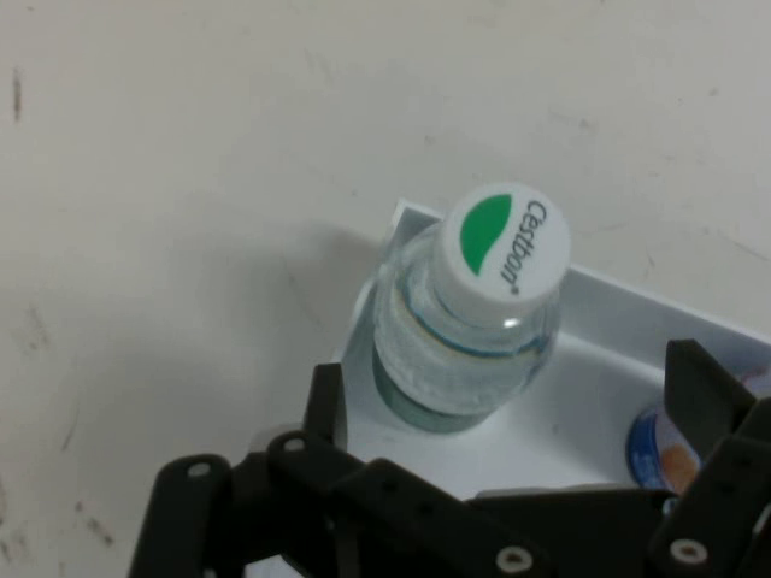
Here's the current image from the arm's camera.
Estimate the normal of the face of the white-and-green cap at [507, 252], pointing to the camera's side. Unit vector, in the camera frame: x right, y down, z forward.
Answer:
[0.07, -0.27, -0.96]
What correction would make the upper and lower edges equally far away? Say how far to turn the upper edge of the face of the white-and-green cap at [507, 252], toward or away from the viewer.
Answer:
Turn it toward the viewer by 19°
